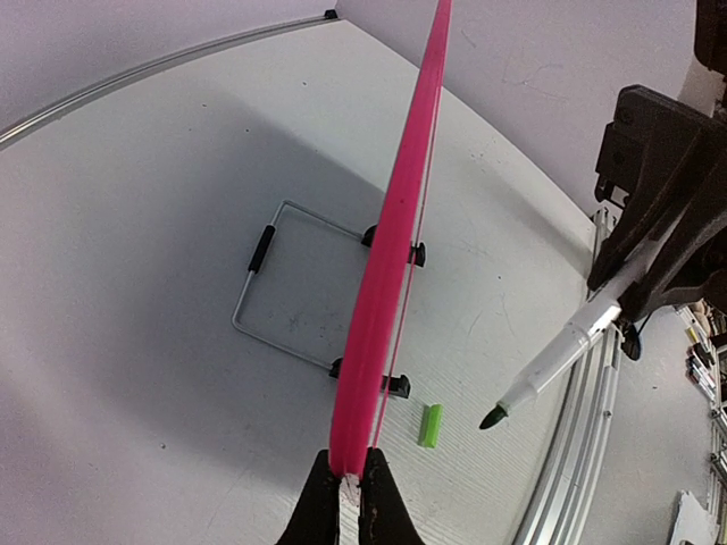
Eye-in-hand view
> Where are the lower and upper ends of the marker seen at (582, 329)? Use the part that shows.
(480, 429) and (671, 215)
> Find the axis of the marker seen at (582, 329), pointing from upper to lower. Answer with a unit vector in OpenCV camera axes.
x=-0.79, y=0.59, z=-0.16
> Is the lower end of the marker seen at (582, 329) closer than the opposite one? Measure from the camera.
Yes
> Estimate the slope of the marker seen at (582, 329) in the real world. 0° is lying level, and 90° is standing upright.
28 degrees
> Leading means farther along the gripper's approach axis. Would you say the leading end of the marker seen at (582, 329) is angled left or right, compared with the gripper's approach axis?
Right
